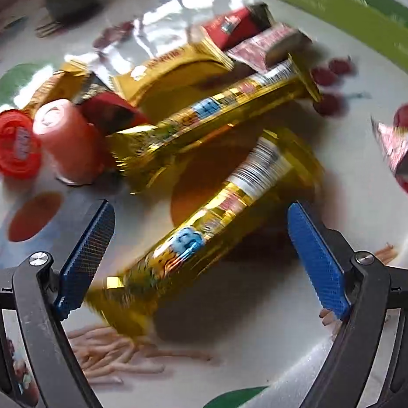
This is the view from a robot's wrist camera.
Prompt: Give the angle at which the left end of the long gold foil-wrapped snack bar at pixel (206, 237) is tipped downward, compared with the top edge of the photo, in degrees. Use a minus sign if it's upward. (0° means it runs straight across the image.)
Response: 40

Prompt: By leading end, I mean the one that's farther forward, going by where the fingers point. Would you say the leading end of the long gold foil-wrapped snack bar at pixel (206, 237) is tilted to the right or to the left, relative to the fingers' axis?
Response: Right

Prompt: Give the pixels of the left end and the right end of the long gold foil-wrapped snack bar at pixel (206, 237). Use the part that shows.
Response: (98, 318) and (305, 144)

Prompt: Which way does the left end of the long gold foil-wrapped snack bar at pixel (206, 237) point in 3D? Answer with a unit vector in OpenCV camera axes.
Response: (-0.76, 0.65, -0.08)

